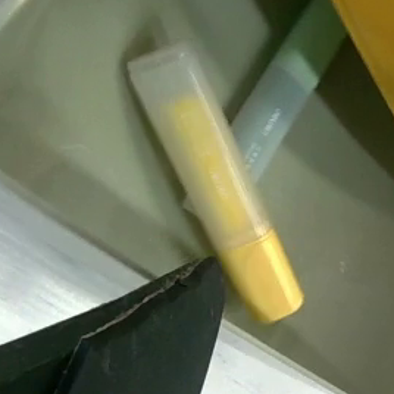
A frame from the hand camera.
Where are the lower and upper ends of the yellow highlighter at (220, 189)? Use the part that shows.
(282, 318) and (155, 51)

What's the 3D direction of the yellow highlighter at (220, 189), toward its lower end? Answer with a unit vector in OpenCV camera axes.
(0.41, 0.88, 0.24)

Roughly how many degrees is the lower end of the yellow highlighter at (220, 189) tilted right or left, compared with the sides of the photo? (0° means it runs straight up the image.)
25° right

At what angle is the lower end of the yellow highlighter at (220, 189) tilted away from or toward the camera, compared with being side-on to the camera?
15° away

